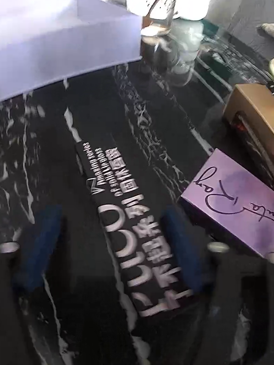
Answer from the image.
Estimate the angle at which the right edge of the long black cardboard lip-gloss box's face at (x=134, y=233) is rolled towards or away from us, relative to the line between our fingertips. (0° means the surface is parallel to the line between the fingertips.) towards us by 1 degree
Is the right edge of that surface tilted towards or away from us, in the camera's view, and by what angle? away from us by 6 degrees
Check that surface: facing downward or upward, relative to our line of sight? upward
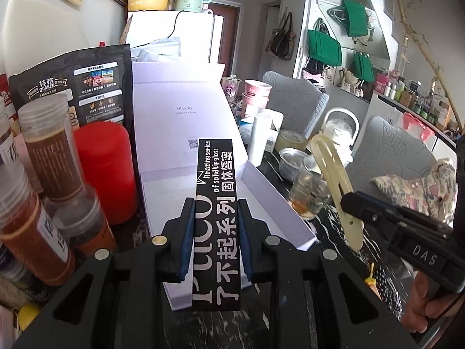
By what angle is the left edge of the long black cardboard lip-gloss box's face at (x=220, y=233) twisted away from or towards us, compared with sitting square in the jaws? away from us by 1 degree
